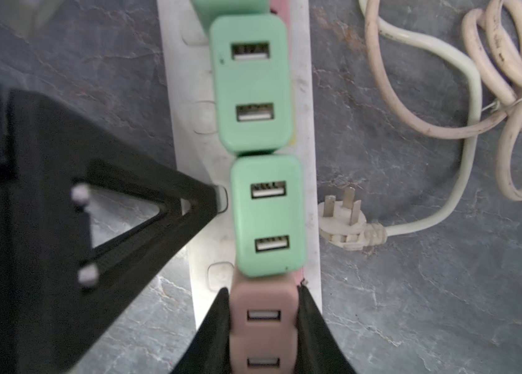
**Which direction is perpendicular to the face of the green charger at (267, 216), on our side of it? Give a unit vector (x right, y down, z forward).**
x=0.12, y=0.09, z=-0.99

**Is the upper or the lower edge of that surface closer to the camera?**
upper

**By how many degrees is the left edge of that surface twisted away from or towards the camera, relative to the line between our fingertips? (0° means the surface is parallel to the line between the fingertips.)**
towards by 6 degrees

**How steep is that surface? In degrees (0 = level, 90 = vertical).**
2 degrees

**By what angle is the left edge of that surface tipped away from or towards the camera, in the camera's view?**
towards by 9 degrees

